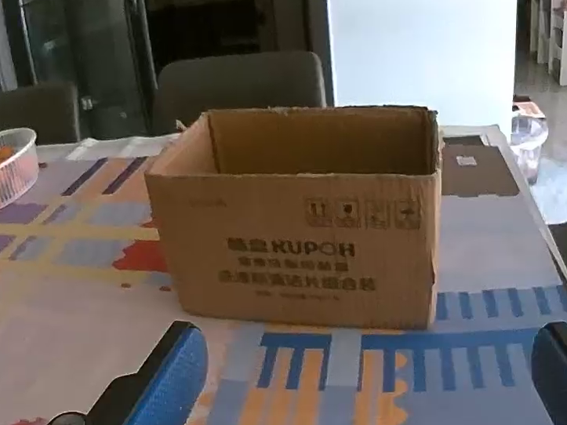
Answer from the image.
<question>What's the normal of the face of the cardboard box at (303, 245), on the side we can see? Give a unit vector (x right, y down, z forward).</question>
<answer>x=-0.25, y=0.54, z=-0.81</answer>
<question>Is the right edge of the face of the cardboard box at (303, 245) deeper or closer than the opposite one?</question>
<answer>closer</answer>
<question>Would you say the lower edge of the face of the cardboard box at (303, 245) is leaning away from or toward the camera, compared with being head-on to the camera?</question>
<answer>away from the camera</answer>
